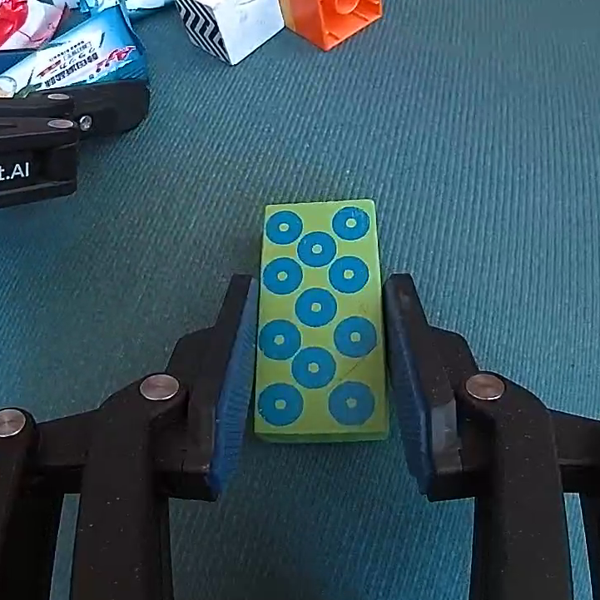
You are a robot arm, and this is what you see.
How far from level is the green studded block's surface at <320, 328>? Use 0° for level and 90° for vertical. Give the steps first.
Normal (right, down, forward): x=-0.14, y=-0.35, z=-0.93
Up: x=-0.18, y=-0.39, z=-0.90
Result: 3 deg
